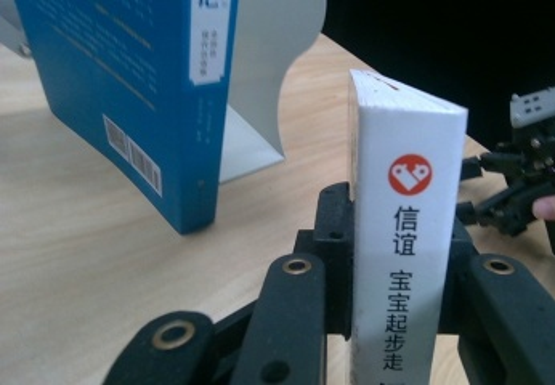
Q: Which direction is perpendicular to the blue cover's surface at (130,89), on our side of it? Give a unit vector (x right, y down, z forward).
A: x=-0.68, y=0.44, z=-0.59
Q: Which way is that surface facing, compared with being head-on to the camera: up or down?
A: down
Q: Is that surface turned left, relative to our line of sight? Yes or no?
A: yes
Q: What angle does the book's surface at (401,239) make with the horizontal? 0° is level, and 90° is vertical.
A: 67°
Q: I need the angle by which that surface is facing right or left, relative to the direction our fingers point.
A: left by 1°
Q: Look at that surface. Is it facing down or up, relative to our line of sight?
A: down
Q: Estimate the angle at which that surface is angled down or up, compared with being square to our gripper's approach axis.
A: down by 2°
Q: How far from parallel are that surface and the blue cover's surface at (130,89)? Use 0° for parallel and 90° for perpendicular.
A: 35°
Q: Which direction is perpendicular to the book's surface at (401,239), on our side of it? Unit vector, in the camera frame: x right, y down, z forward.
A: x=-0.19, y=0.33, z=-0.92
